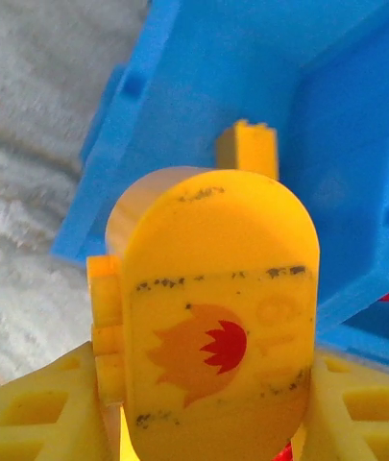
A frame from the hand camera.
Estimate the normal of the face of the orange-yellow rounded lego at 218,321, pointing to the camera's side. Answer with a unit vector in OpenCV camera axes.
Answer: x=0.27, y=0.14, z=-0.95
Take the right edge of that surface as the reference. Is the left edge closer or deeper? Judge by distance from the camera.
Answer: Closer
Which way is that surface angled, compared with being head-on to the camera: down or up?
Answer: Down
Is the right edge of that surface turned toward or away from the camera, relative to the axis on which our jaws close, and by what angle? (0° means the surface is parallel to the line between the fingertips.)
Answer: Away by 17°
